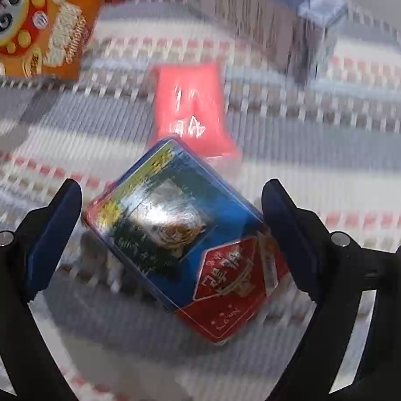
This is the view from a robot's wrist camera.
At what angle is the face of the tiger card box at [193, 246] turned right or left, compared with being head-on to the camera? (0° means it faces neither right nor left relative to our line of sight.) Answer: Left by 1 degree.
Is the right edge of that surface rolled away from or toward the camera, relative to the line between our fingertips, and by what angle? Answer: Toward by 5 degrees.
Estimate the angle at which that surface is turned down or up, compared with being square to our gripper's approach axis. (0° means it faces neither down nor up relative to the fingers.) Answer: Up by 41 degrees.
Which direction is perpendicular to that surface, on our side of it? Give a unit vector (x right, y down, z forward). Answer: (0.00, -0.14, -0.99)
